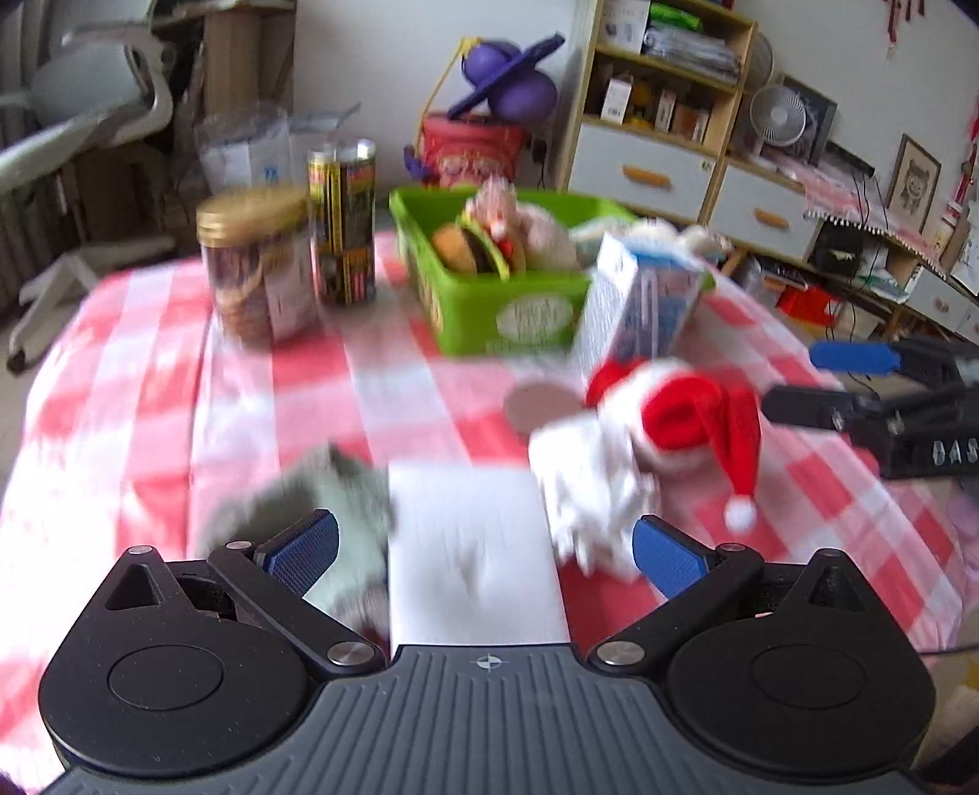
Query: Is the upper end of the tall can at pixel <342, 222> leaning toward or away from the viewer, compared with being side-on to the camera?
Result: Toward.
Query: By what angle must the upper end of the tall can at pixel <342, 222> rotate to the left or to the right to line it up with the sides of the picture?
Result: Turn it right by 1°.
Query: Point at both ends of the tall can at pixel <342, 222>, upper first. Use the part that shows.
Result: <342, 140> and <346, 305>
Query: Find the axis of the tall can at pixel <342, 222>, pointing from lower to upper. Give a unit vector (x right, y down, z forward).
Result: x=0.12, y=-0.73, z=-0.67
